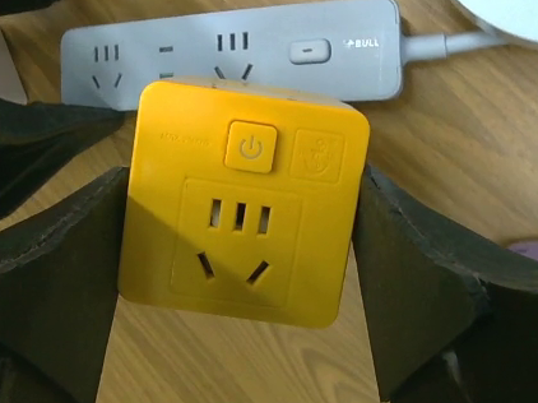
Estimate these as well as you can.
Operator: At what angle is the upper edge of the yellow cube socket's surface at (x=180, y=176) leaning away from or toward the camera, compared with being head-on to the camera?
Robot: toward the camera by 10°
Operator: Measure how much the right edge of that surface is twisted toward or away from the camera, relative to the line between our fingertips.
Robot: away from the camera by 1°
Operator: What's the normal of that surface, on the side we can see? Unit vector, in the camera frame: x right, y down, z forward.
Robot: [0.02, 0.22, -0.98]
